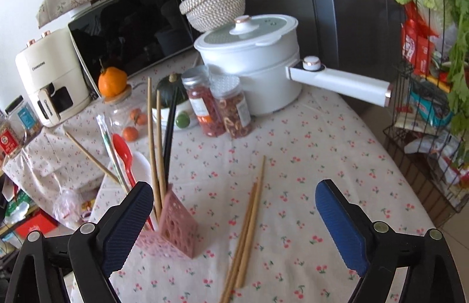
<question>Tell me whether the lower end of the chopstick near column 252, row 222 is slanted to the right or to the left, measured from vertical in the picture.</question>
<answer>Left</answer>
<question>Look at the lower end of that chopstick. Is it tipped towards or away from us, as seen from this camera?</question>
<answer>Towards</answer>
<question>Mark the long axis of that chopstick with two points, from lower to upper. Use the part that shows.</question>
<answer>column 238, row 288 and column 264, row 155</answer>
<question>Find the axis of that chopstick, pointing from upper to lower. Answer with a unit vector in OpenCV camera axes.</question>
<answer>[-0.21, 0.72, -0.66]</answer>
